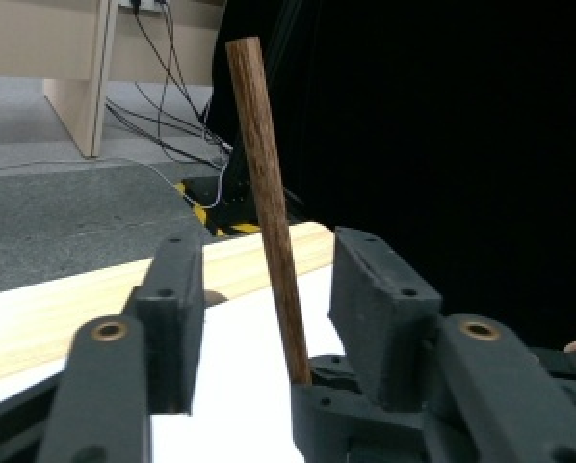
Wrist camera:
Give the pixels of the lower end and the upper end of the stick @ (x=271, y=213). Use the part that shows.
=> (x=299, y=384) and (x=242, y=38)
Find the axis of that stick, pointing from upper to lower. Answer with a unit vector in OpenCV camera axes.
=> x=0.14, y=0.91, z=0.39
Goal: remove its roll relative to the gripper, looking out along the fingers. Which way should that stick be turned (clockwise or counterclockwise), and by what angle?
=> Turn it 11 degrees clockwise.
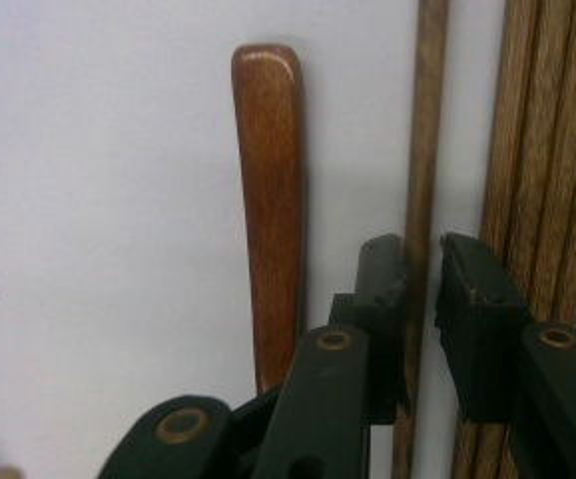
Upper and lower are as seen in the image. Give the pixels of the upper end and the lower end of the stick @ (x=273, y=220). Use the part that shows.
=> (x=270, y=45) and (x=277, y=390)
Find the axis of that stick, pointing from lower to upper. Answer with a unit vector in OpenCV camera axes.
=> x=-0.01, y=-0.98, z=-0.20
